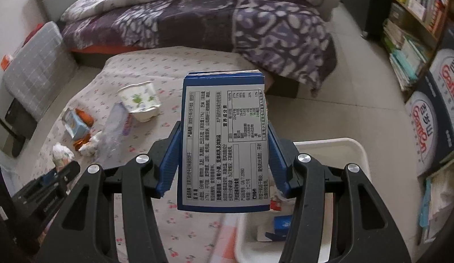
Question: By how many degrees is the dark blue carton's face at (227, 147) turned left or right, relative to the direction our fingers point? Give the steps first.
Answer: Normal (right, down, forward): (-0.04, -0.15, -0.99)
Fingers: (-0.02, -0.51, 0.86)
Result: left by 5 deg

